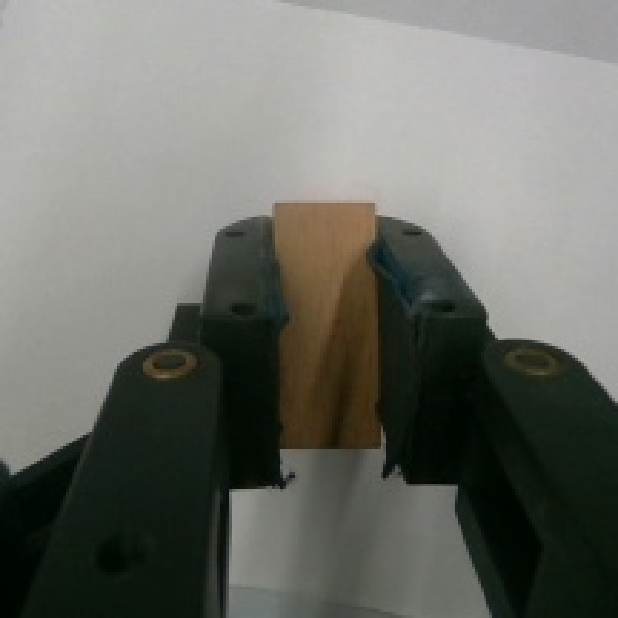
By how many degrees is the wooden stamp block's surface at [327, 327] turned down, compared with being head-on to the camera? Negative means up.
3
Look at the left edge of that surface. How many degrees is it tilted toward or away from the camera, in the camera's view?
Toward the camera by 4°.
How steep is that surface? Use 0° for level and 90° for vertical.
7°.
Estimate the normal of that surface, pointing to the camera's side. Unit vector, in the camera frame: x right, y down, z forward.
[0.04, 0.02, -1.00]
